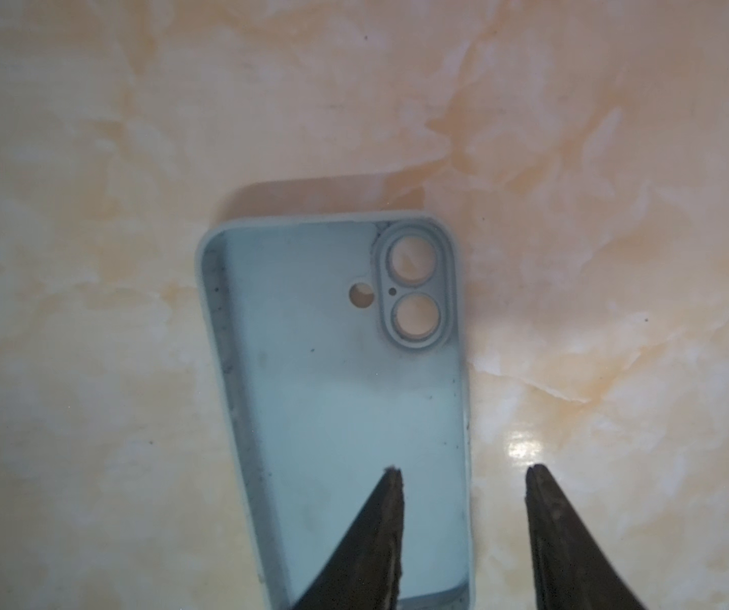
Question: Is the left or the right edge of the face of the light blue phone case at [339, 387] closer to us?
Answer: the right edge

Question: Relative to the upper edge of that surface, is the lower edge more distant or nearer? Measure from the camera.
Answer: more distant

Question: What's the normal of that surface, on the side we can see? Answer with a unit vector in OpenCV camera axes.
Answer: [-0.14, 0.25, -0.96]

